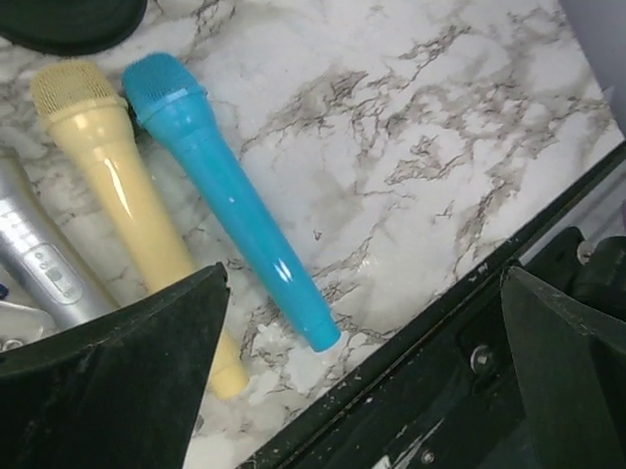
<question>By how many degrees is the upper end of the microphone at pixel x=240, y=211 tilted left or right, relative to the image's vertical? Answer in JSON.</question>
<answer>{"direction": "left", "degrees": 34}</answer>
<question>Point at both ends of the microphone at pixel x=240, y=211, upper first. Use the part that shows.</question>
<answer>x=139, y=60 and x=331, y=346</answer>
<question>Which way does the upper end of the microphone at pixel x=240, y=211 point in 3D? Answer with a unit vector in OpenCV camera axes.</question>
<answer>x=-0.53, y=-0.83, z=-0.18</answer>
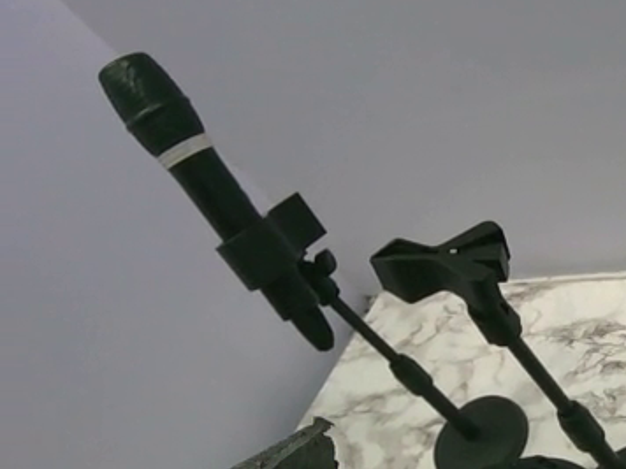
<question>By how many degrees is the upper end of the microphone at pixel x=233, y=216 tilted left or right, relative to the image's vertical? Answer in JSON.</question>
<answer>{"direction": "left", "degrees": 36}</answer>
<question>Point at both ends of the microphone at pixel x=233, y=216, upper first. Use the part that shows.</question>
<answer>x=117, y=59 and x=331, y=348</answer>
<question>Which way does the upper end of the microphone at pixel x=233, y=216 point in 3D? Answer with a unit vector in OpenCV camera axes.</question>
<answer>x=-0.55, y=-0.83, z=-0.06</answer>
